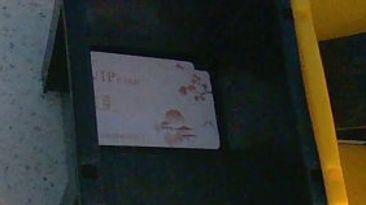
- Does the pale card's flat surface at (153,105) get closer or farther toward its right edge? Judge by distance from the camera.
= farther
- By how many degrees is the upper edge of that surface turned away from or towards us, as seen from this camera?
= 32 degrees away from us
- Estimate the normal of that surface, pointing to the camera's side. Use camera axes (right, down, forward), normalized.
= (0.35, -0.51, -0.79)
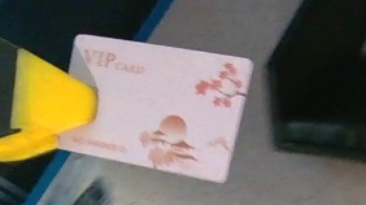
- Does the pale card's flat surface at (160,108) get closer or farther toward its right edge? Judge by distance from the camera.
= closer
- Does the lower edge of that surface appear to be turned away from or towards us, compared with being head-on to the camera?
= towards us
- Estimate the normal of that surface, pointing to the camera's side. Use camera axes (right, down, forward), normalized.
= (-0.24, -0.22, -0.95)
